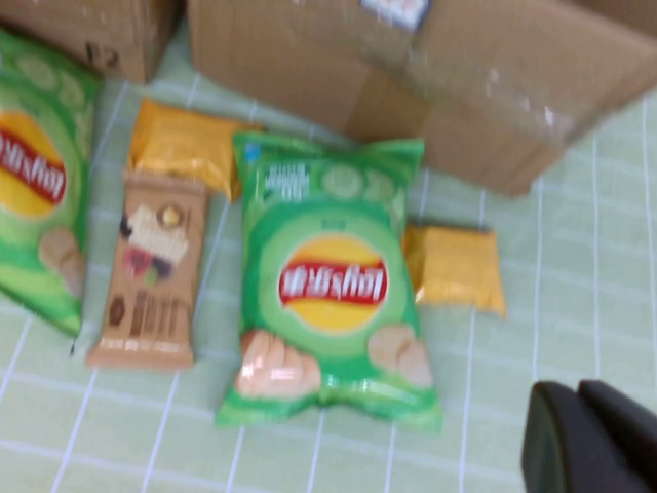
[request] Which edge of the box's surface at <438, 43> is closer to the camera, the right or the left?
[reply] the right edge
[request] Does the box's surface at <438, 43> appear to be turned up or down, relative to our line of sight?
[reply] down
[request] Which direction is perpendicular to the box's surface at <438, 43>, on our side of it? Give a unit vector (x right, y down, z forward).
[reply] (-0.34, 0.89, -0.32)
